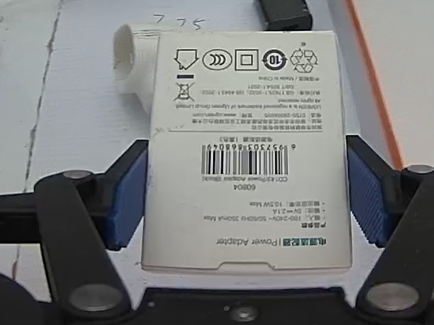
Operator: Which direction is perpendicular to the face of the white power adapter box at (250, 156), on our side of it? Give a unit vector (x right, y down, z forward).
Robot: x=-0.07, y=-0.25, z=-0.97
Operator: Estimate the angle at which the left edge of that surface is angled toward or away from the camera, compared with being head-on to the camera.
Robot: 0 degrees
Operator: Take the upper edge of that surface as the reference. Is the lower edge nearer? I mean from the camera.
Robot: yes
